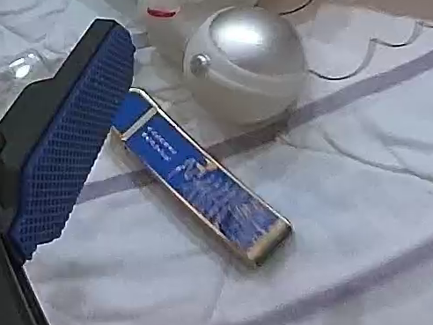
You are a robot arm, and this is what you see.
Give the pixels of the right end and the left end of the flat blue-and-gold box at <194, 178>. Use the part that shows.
<275, 249> and <118, 100>
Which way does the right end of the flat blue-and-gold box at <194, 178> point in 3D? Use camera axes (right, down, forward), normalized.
x=0.69, y=0.65, z=-0.31
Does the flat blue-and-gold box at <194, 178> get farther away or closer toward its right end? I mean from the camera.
closer
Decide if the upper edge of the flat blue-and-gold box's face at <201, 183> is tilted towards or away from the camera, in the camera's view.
away
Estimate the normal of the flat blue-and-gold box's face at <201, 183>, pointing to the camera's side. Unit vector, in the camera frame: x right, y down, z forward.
x=-0.18, y=-0.26, z=-0.95
